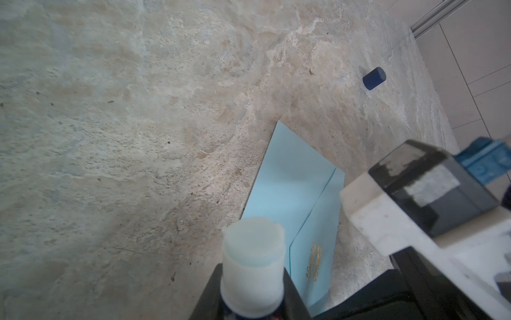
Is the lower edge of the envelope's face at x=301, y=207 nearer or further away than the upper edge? nearer
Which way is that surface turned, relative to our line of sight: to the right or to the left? right
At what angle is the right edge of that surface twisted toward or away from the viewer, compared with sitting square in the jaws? away by 25°
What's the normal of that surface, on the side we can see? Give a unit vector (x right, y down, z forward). x=0.48, y=-0.31, z=-0.82
